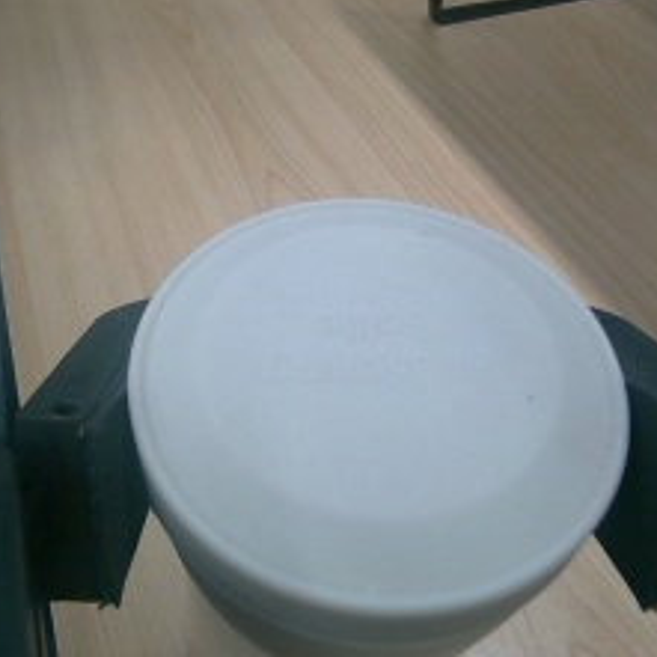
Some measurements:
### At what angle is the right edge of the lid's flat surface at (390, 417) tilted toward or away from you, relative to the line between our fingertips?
1 degree away

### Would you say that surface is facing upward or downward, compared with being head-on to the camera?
up

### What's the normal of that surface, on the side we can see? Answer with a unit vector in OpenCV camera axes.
(0.06, -0.62, -0.78)

